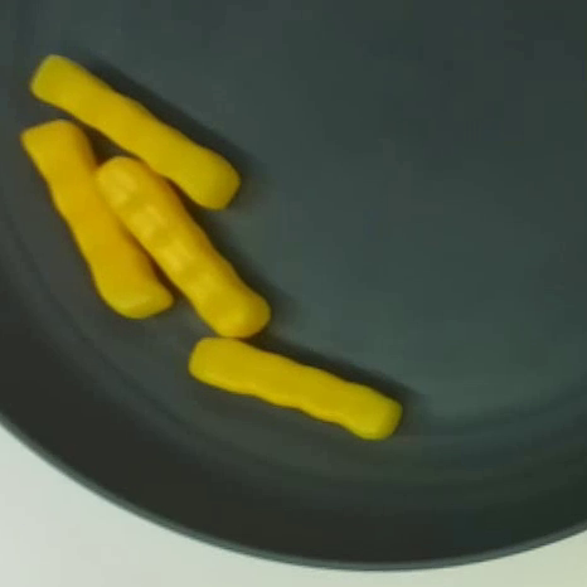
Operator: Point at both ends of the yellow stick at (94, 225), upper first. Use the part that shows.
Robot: (38, 124) and (146, 316)
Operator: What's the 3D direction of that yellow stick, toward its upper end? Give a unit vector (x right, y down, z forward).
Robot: (-0.39, -0.85, 0.34)
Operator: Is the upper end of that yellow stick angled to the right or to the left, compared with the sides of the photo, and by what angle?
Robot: 29° left
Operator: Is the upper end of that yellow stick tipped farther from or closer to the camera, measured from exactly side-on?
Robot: farther
